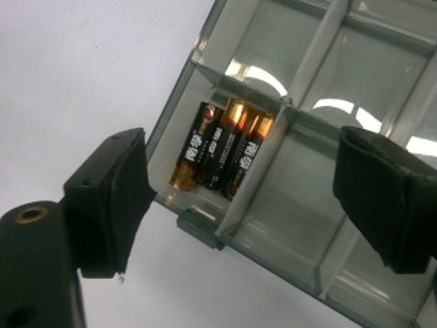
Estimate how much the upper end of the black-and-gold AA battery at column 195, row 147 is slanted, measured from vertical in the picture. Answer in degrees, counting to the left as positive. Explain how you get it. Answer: Ends: upper column 211, row 105; lower column 178, row 188
Result: -22
